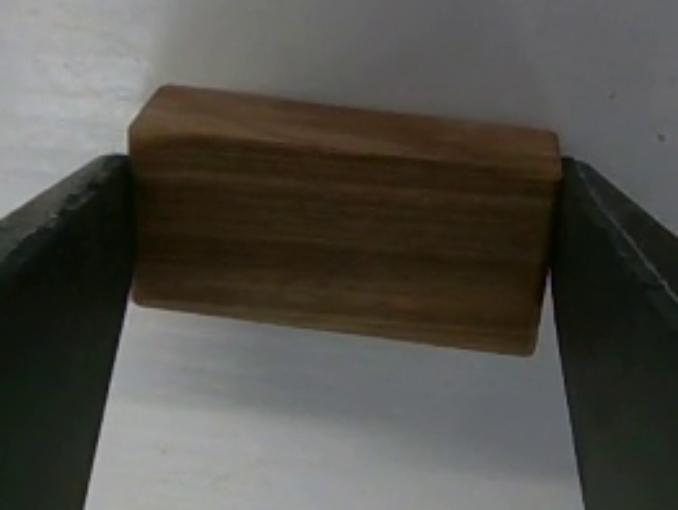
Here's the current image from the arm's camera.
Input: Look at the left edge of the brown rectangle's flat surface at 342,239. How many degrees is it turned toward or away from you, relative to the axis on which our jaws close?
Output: Away by 4 deg.
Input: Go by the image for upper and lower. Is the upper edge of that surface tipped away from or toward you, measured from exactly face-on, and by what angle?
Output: Toward by 31 deg.
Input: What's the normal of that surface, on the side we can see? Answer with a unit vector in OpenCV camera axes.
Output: x=-0.12, y=0.53, z=-0.84
